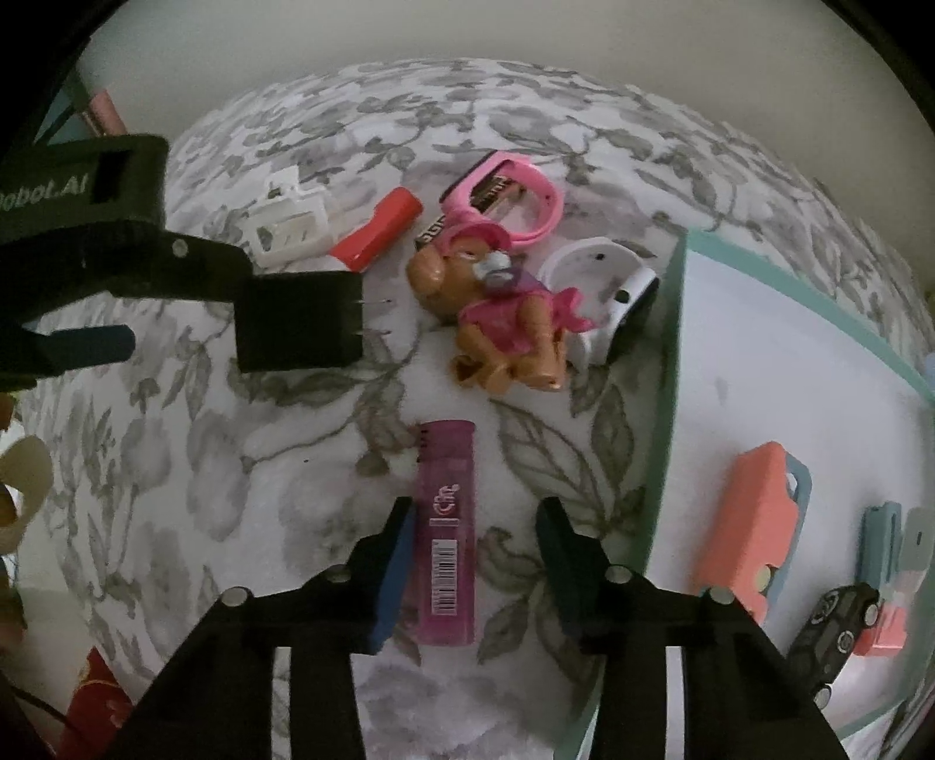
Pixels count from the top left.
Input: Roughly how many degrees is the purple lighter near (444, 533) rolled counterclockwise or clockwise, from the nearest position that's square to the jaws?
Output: 3 degrees CCW
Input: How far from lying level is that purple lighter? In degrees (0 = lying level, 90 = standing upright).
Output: 4 degrees
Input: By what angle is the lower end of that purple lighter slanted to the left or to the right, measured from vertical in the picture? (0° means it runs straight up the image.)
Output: 2 degrees right
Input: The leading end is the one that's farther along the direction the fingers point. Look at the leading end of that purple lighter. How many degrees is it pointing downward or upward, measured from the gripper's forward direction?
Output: 53 degrees up
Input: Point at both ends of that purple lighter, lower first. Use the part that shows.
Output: (449, 645) and (442, 420)
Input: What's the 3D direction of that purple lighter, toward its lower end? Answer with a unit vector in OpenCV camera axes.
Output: (0.03, 0.89, -0.46)
